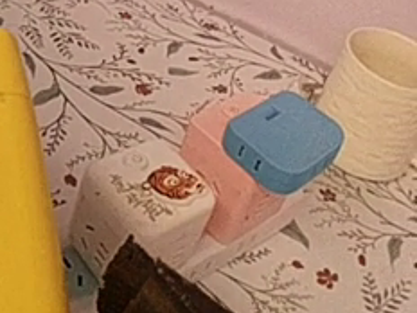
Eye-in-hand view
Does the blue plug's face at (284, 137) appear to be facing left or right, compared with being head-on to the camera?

right

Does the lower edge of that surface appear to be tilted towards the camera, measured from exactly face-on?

yes

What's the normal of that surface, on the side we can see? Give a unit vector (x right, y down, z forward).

x=0.24, y=-0.72, z=-0.64

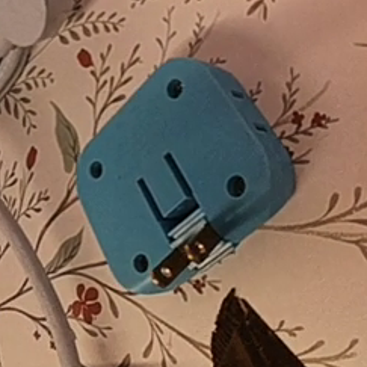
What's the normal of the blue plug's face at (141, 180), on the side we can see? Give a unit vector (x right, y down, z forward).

x=-0.51, y=-0.08, z=-0.85

